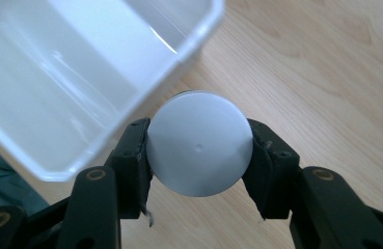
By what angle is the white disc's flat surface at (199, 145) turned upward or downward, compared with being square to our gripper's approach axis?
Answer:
12 degrees up.
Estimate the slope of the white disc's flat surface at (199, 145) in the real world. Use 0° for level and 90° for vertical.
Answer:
3 degrees.
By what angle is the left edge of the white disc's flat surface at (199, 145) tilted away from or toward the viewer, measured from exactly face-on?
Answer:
4 degrees toward.
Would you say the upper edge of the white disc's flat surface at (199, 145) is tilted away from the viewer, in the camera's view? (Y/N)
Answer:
N
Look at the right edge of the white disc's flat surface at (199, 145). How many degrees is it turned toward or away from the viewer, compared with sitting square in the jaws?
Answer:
2 degrees toward.
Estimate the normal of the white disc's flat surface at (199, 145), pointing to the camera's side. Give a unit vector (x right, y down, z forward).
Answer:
[0.04, 0.10, -0.99]
